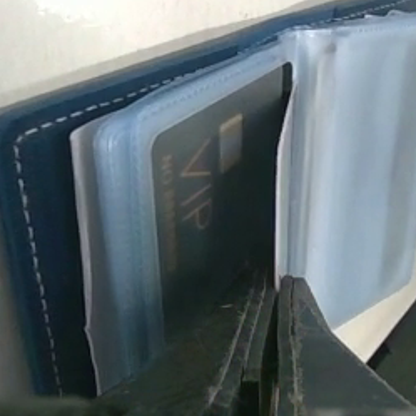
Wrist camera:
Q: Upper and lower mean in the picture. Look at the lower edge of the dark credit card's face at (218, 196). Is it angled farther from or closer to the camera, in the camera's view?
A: farther
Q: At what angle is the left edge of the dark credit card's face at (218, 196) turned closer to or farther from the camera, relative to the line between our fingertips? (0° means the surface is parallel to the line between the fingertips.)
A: 65 degrees closer
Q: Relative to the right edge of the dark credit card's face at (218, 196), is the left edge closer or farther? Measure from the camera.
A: closer
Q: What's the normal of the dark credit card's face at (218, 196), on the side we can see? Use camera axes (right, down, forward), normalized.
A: (0.84, 0.20, -0.50)
